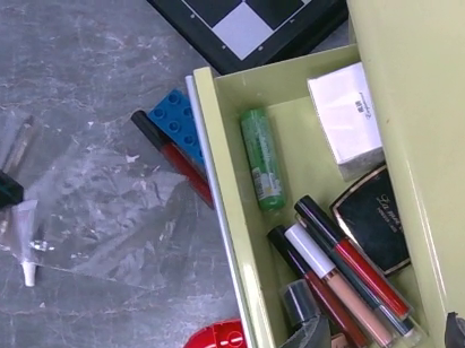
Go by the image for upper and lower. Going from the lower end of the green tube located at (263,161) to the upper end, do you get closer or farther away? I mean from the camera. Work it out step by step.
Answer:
Ends: upper (252,109); lower (273,211)
Axis, lower to upper (right, down, forward): (-0.16, -0.94, 0.31)
Result: Farther away.
